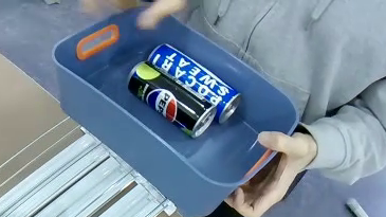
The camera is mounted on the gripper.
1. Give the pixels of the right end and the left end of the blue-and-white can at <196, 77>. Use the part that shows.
<237, 107> and <154, 50>
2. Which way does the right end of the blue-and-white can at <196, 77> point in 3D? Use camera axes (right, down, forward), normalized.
x=0.78, y=0.58, z=-0.23
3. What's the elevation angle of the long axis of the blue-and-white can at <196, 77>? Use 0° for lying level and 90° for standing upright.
1°
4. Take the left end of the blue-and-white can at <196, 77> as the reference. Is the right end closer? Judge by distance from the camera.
yes
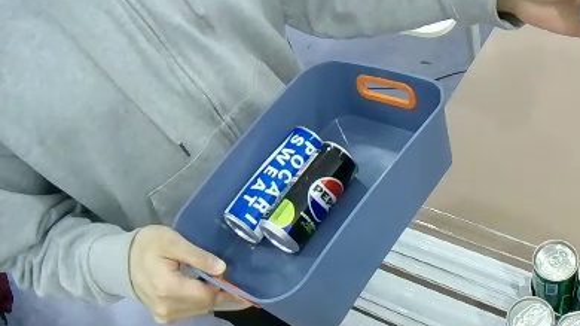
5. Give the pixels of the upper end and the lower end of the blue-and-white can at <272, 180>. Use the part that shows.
<313, 131> and <233, 231>
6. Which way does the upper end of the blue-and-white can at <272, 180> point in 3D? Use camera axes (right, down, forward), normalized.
x=0.59, y=-0.71, z=0.38
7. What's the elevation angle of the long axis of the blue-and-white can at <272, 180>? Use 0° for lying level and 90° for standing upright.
3°
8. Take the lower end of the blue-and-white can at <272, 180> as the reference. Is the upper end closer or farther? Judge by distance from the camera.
farther
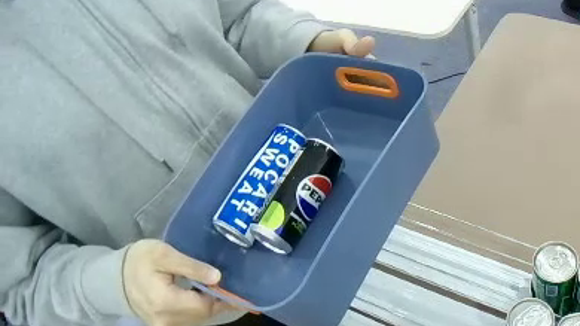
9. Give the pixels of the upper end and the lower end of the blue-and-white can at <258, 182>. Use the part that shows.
<294, 128> and <225, 237>
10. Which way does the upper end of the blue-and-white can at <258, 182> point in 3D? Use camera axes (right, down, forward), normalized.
x=0.50, y=-0.78, z=0.37
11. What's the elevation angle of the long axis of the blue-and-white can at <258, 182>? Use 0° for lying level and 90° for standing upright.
1°
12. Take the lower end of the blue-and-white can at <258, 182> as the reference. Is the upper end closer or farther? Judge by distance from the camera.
farther
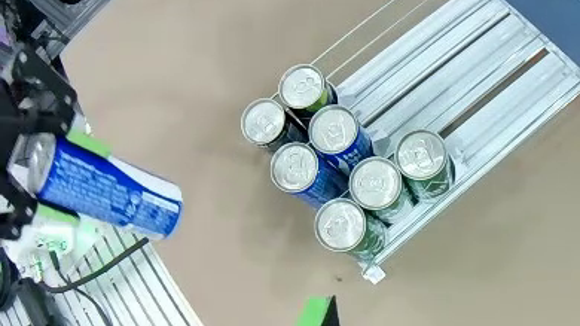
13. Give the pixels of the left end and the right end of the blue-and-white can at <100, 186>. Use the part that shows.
<23, 154> and <180, 215>
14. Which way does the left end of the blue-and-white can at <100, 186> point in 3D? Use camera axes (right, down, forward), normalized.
x=-0.71, y=-0.33, z=-0.62
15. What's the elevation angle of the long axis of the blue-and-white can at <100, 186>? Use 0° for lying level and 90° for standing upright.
62°
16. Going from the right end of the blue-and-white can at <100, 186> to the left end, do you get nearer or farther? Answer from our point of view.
nearer
